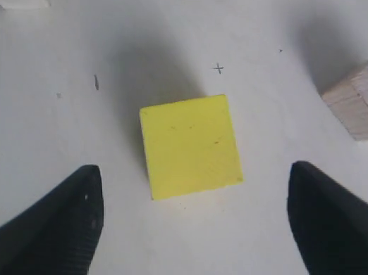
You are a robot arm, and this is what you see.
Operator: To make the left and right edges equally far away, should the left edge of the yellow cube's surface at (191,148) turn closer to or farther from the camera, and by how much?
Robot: Turn it farther from the camera by 4°
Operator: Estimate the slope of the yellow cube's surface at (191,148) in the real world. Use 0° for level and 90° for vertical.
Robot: 1°
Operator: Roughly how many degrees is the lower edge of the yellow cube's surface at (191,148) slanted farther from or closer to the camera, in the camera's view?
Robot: Closer to the camera by 5°
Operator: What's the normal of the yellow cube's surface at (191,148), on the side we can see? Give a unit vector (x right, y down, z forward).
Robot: [0.05, -0.12, -0.99]
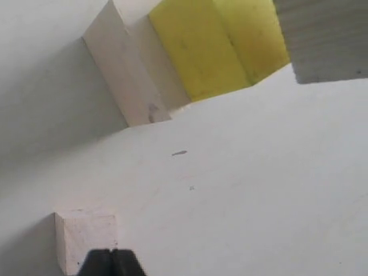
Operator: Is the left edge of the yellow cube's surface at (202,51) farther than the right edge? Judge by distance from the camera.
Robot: Yes
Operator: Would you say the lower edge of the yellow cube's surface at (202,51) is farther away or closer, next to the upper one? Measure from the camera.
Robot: Farther away
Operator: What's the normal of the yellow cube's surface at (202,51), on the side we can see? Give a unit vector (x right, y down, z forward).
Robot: [-0.77, 0.49, -0.41]
